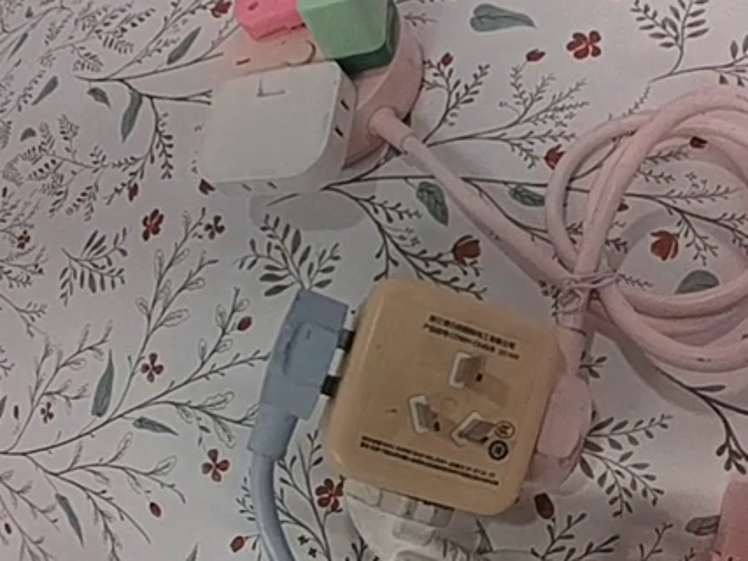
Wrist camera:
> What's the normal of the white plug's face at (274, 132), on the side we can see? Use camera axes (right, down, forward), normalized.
[-0.38, -0.29, -0.88]
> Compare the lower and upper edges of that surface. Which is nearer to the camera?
lower
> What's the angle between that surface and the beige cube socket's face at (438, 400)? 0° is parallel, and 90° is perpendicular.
30 degrees
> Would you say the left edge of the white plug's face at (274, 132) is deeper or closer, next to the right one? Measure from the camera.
deeper
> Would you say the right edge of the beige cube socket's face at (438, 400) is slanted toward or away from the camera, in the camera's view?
away
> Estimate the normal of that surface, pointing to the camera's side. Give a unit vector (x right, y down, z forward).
[0.11, -0.16, -0.98]
